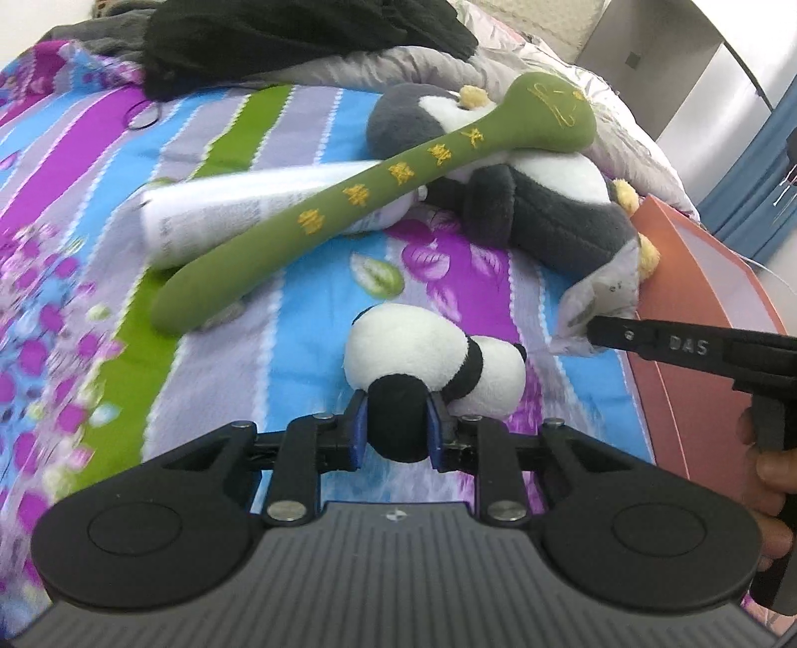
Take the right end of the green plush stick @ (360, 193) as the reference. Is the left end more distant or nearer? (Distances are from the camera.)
nearer
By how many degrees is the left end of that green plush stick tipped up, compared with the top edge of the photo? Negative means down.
-28
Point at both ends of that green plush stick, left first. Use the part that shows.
(153, 325) and (585, 96)
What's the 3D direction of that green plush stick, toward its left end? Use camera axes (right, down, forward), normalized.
(-0.79, 0.55, -0.27)
